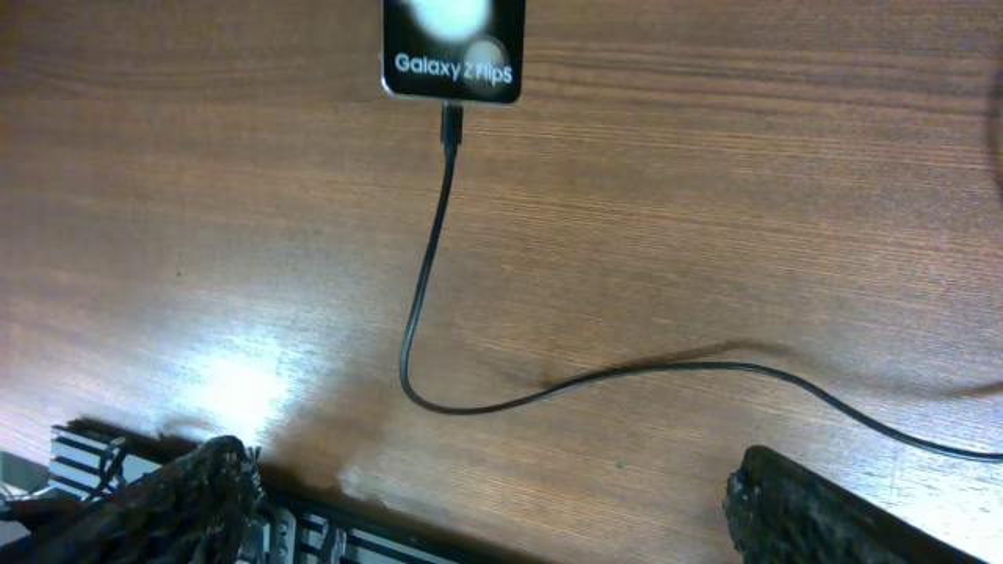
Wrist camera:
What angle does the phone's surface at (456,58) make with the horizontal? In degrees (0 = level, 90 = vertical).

34°.

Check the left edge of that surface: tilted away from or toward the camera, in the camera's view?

Toward.

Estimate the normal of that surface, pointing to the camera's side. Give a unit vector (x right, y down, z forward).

[0.23, 0.27, -0.94]

